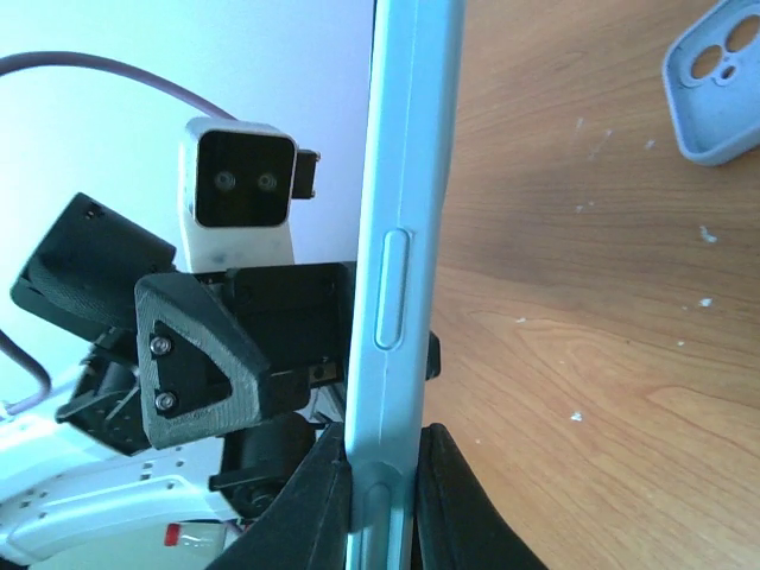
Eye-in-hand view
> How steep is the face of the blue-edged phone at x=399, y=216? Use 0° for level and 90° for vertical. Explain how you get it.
Normal (right, down, forward): [0.02, 0.13, -0.99]
Up: [-0.91, -0.23, -0.34]
Result: 73 degrees
